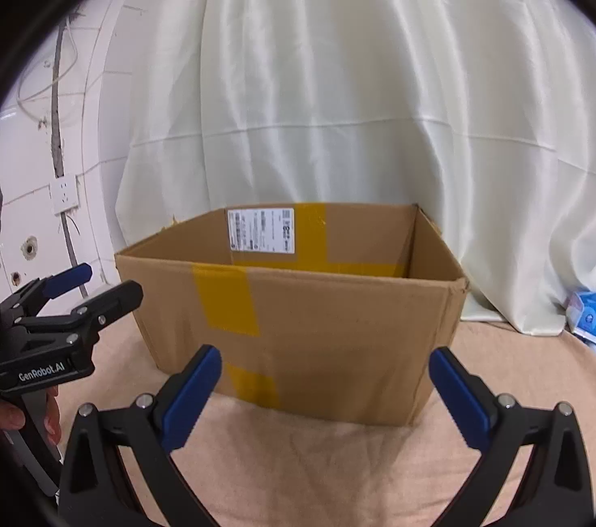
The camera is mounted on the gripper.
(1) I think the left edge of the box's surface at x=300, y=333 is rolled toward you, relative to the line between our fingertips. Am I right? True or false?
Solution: False.
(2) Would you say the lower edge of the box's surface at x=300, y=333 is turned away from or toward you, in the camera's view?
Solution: Away.
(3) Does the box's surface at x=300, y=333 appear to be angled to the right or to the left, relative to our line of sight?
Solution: Left.
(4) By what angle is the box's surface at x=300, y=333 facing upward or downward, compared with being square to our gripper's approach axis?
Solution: 12 degrees down.
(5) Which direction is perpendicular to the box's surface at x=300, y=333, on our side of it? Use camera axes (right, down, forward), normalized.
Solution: (-0.31, 0.40, -0.86)
